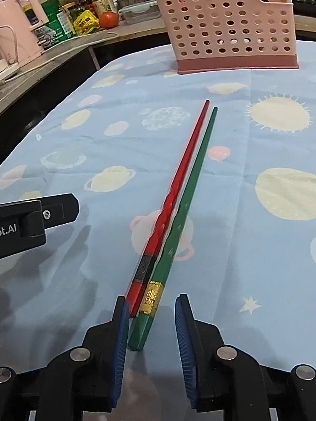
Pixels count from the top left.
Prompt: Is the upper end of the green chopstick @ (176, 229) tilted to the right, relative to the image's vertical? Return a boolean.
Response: true

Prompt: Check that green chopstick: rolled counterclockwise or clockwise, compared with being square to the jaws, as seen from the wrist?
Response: clockwise

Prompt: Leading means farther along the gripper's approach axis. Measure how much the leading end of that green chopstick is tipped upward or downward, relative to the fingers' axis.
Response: 45° upward

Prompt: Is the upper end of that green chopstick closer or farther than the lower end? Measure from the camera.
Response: farther

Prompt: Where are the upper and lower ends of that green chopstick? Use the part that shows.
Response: (216, 106) and (133, 350)

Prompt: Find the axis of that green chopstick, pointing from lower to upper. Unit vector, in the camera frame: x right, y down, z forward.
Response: (0.31, -0.75, 0.58)

